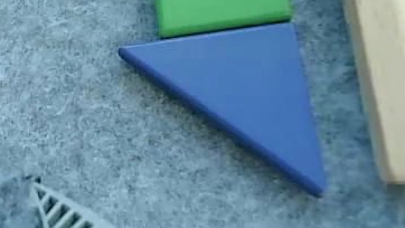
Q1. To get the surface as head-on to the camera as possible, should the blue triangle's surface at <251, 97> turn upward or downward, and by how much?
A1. Turn it downward by 13°.

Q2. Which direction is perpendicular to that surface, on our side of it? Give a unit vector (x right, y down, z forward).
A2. [0.03, -0.20, -0.98]

